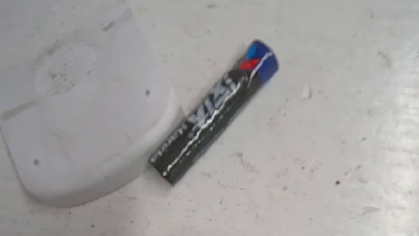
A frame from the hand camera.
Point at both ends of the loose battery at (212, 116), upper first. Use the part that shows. (272, 50) and (159, 174)
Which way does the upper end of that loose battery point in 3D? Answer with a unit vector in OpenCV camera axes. [0.68, -0.68, 0.26]
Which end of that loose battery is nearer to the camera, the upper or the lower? The lower end
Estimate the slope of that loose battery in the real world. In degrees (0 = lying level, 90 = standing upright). 5 deg
